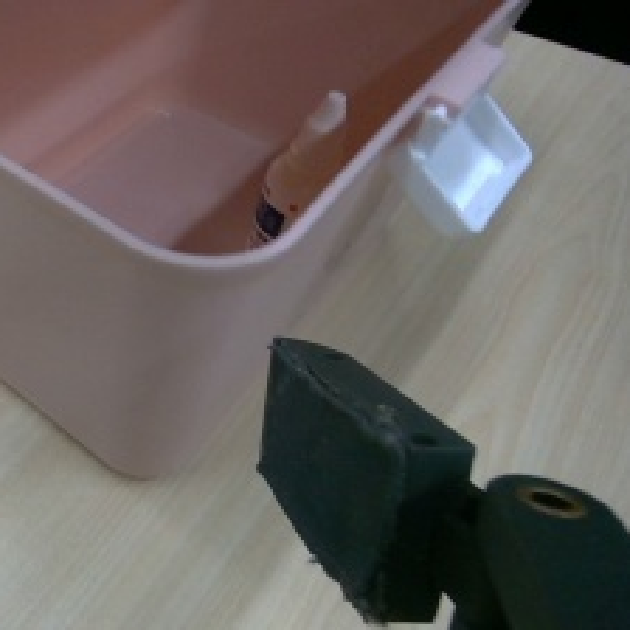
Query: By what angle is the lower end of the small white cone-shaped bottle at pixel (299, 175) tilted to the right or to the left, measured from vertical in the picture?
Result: To the left by 33°
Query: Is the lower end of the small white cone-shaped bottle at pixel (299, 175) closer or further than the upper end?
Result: Further
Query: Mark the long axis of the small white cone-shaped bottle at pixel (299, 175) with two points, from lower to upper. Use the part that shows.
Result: (253, 246) and (349, 96)
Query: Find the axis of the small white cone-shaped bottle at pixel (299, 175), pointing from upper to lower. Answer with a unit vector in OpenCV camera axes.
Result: [-0.49, 0.62, 0.61]
